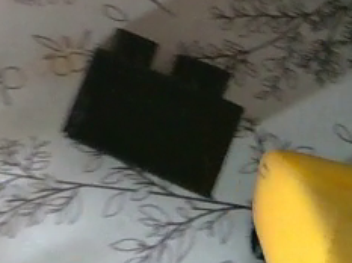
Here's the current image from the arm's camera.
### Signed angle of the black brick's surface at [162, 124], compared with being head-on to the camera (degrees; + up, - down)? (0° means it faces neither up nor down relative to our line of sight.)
-8

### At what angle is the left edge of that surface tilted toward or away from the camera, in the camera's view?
7° toward.

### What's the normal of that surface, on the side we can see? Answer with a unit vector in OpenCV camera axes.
[0.14, 0.14, -0.98]

